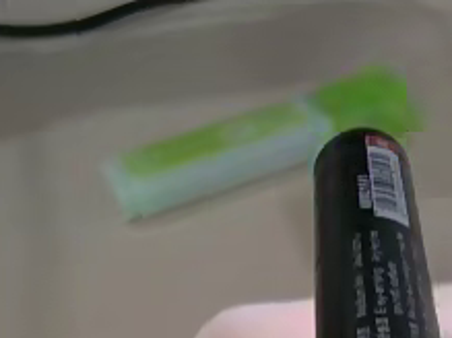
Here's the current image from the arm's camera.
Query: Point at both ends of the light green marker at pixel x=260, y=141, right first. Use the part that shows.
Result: x=409, y=83 and x=115, y=197
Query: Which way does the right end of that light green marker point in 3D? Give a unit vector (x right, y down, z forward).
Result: [0.91, -0.35, 0.24]
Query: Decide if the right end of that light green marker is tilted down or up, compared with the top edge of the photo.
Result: Up.
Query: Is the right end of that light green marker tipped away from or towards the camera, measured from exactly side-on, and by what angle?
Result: Away by 17 degrees.
